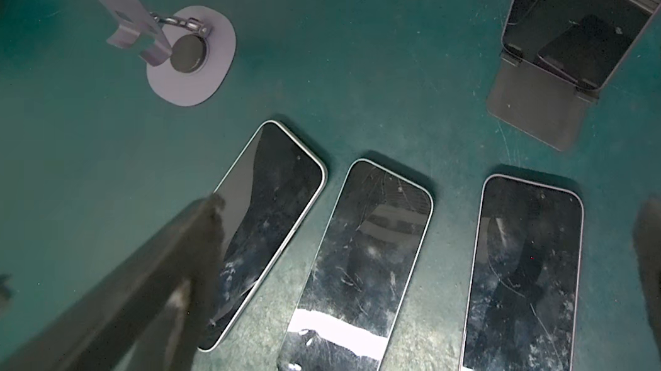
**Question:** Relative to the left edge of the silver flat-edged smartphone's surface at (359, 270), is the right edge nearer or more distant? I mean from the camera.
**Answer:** Nearer

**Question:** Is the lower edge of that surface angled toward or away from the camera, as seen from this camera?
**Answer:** Away

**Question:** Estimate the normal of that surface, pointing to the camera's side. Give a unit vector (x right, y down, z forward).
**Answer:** (-0.39, 0.12, -0.91)

